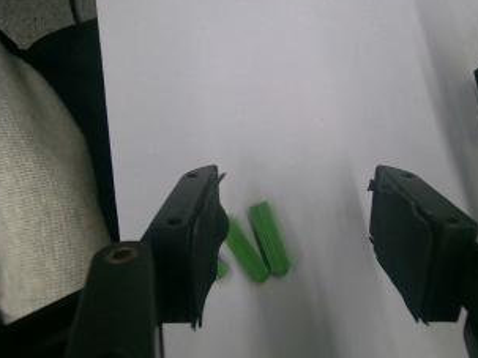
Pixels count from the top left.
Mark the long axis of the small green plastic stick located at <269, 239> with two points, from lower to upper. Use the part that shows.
<282, 275> and <256, 204>
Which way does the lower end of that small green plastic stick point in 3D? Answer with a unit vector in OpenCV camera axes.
[0.33, 0.93, -0.19]
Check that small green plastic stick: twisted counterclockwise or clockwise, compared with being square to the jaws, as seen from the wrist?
Counterclockwise
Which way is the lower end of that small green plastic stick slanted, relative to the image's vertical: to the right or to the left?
To the right
